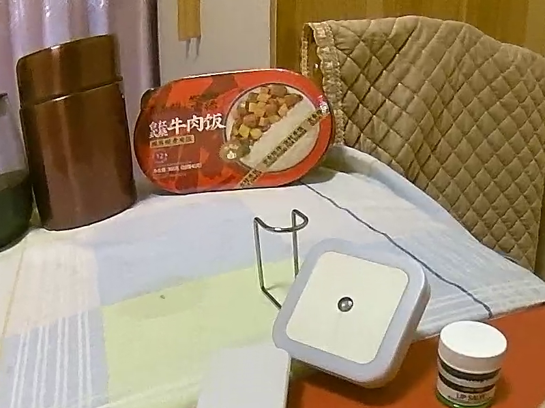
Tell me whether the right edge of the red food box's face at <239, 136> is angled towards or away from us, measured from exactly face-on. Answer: Towards.
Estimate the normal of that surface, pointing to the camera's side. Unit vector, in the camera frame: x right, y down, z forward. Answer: x=-0.10, y=0.04, z=-0.99
